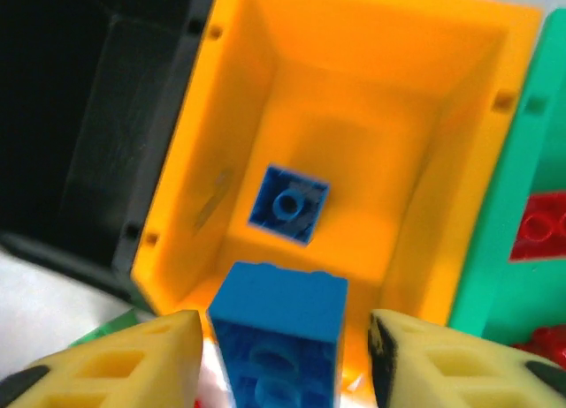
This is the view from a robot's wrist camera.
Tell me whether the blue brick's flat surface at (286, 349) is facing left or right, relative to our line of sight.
left
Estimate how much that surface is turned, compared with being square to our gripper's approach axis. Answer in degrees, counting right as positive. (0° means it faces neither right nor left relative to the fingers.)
-15
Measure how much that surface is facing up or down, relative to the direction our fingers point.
8 deg down
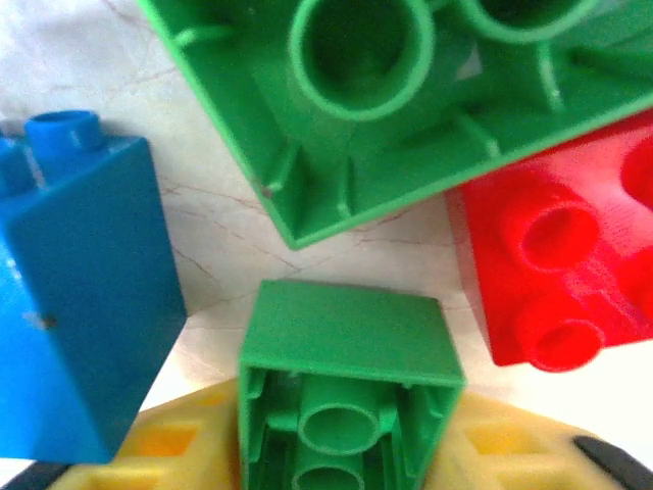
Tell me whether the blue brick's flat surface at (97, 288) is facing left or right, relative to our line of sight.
right
